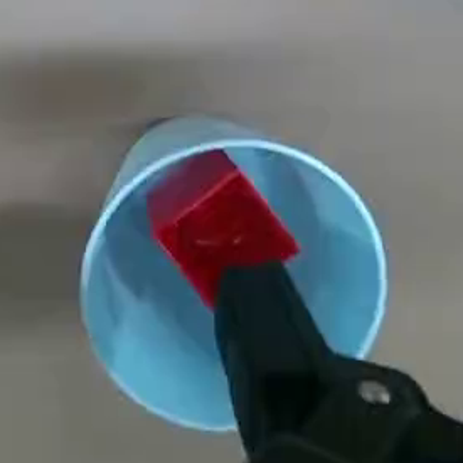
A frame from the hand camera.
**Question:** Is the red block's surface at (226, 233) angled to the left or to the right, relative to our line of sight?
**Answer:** right

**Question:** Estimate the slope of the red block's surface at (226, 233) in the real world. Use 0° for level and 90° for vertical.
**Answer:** 6°

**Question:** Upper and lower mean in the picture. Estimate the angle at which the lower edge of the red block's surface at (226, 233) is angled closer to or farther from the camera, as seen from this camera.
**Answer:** farther by 15°

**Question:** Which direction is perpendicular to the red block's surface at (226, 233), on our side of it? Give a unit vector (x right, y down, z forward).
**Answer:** x=0.18, y=0.25, z=-0.95

